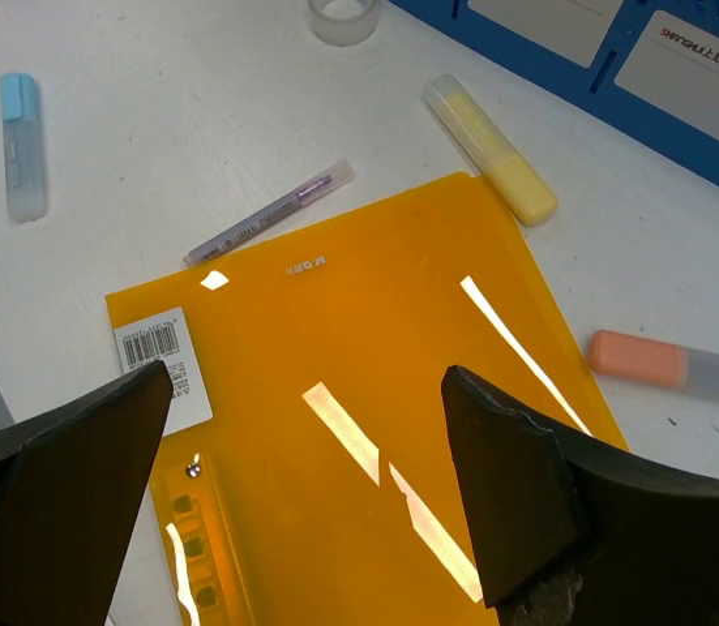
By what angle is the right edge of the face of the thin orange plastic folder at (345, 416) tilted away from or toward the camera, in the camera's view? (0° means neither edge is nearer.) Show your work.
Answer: Normal (right, down, forward): [-0.01, -0.32, -0.95]
Result: 2 deg toward.
